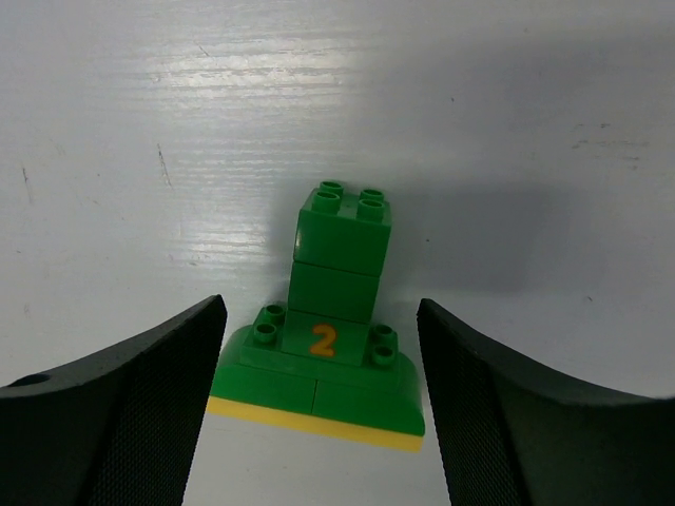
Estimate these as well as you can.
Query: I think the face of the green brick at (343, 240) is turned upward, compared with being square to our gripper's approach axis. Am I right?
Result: Yep
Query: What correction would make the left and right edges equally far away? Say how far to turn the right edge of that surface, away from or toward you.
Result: Turn it away from me by 5 degrees
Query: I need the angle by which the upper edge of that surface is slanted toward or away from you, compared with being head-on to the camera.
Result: Toward me by 17 degrees
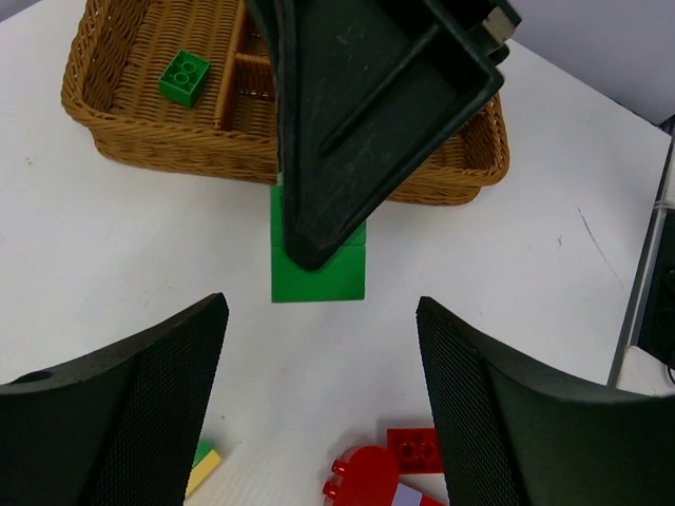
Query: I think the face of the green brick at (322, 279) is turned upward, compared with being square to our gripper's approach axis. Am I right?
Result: Yep
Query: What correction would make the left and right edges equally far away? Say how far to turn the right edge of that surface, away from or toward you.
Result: Turn it toward me by 8 degrees
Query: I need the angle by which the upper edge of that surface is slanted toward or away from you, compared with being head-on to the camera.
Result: Toward me by 14 degrees
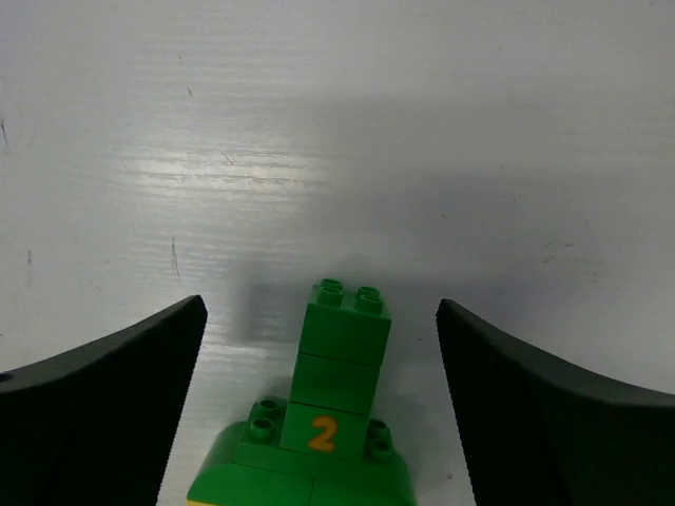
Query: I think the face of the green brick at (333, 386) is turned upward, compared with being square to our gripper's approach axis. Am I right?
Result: Yep
